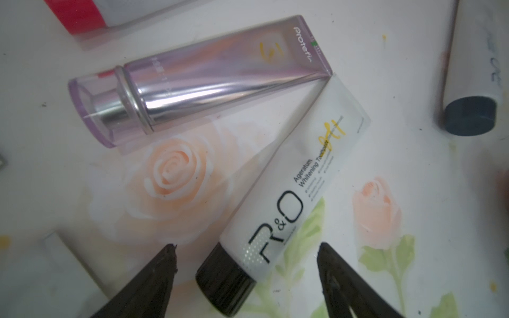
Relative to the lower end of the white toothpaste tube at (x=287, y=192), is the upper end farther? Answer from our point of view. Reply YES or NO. YES
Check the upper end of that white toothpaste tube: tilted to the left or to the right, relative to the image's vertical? To the right
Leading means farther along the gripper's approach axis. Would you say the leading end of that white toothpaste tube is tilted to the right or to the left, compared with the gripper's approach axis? To the right
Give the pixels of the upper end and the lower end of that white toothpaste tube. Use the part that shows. (x=359, y=87) and (x=211, y=302)
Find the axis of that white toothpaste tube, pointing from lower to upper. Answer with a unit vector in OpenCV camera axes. [0.63, -0.73, 0.28]
